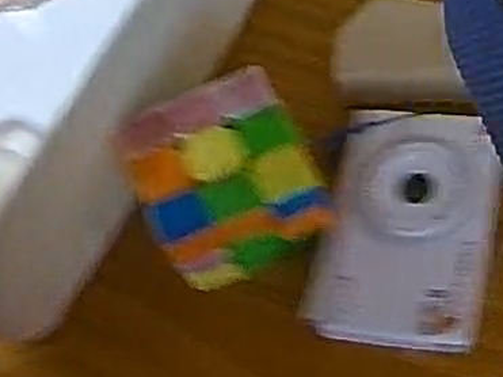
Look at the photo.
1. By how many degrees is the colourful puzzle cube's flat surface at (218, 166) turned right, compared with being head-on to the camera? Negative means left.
-14
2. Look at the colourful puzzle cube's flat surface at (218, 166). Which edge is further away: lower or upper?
Upper
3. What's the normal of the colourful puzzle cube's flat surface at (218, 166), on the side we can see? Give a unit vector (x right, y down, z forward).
(-0.19, -0.39, -0.90)
